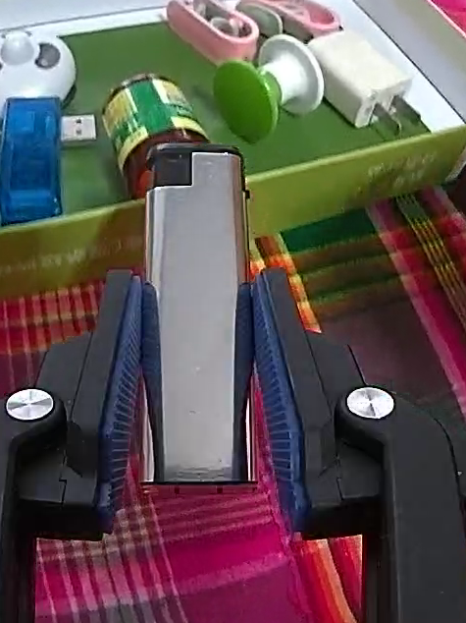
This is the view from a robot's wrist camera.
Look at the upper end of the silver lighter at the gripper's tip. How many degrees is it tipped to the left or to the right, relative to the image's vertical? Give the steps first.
Ends: upper (x=201, y=142); lower (x=199, y=485)
Result: 0°

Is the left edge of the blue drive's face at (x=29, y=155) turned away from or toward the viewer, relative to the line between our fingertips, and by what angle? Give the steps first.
Normal (right, down, forward): [0.18, -0.47, -0.87]
Line between the fingertips: [1.00, -0.01, 0.08]
Result: toward the viewer by 6°

